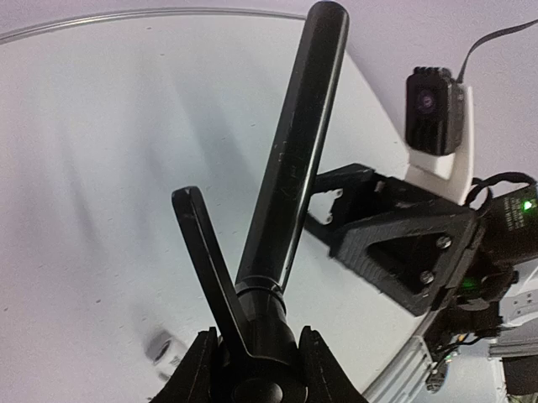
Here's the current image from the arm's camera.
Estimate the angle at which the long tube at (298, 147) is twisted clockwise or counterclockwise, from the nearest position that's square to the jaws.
CW by 16 degrees
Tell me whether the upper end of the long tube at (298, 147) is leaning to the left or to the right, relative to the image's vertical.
right
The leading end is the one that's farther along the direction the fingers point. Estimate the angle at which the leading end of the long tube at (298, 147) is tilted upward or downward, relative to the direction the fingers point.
up by 64 degrees
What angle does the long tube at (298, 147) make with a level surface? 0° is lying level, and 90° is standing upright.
25 degrees
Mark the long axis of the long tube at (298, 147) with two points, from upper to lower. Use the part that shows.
(331, 2) and (260, 291)
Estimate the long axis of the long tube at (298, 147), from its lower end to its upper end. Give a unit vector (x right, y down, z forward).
[0.25, -0.97, -0.01]
